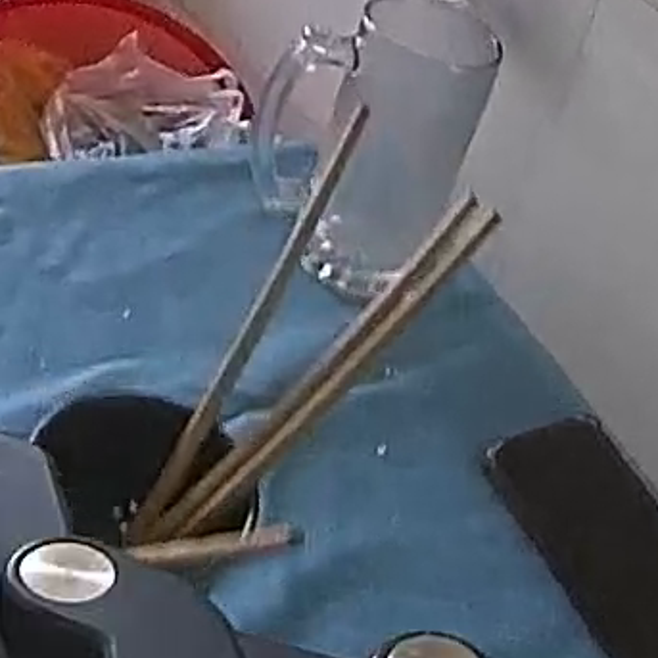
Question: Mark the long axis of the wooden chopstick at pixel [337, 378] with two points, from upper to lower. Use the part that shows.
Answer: [490, 210] and [174, 536]

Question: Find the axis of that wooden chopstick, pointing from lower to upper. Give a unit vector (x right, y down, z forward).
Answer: [0.68, -0.71, -0.17]

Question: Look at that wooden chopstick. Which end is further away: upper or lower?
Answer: Lower.

